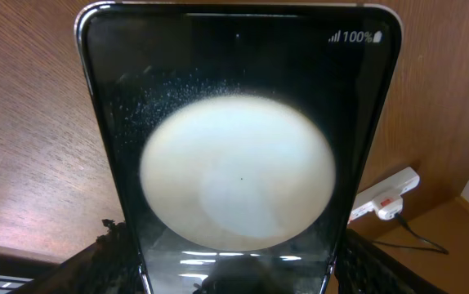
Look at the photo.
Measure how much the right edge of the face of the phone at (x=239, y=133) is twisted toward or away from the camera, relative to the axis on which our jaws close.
0 degrees

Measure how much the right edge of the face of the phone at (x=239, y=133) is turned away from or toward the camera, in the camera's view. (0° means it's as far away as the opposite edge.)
0 degrees

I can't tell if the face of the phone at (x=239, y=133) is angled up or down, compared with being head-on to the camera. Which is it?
down

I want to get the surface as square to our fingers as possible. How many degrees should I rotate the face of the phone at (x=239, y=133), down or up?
turn it 1 degree up

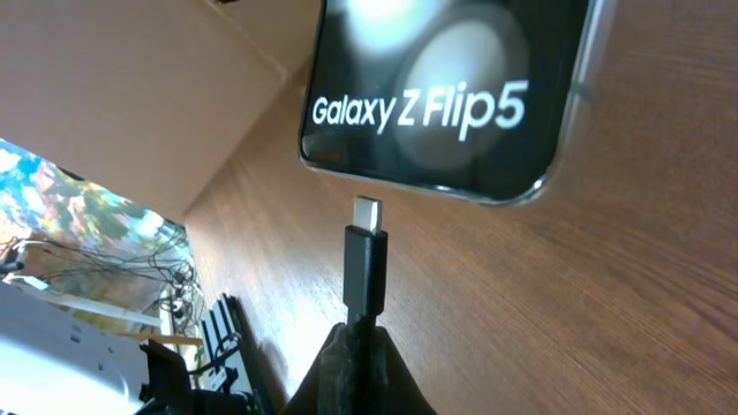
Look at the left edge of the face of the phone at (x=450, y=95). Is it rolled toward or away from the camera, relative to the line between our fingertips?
away

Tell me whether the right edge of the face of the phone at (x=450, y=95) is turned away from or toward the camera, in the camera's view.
toward

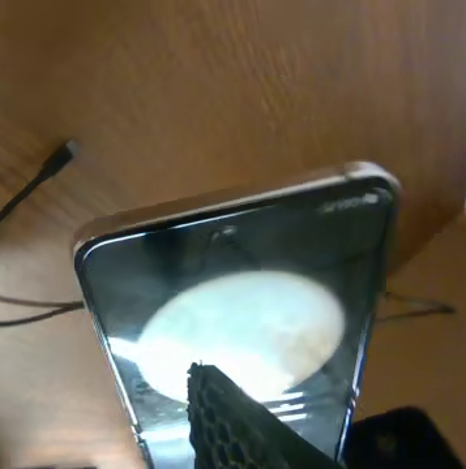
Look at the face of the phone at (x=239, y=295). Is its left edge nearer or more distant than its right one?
nearer

